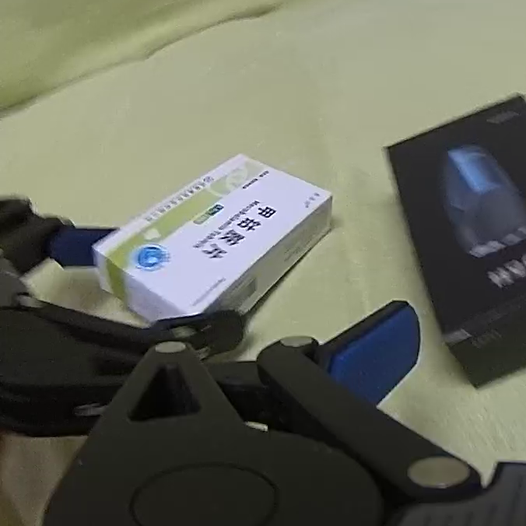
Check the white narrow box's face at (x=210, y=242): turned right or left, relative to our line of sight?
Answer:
Left.
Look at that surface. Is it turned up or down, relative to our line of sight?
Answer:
Up.
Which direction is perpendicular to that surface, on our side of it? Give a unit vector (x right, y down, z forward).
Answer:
x=-0.10, y=-0.76, z=-0.64
